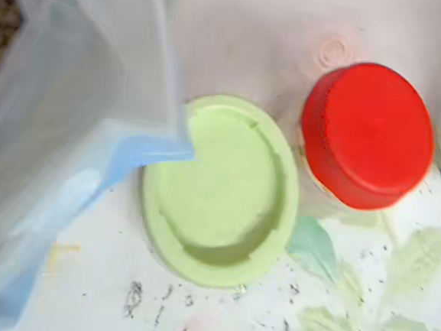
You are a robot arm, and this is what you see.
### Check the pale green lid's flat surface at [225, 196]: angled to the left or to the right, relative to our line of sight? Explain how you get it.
Normal (right, down, forward): (0.21, -0.07, -0.98)
Result: right

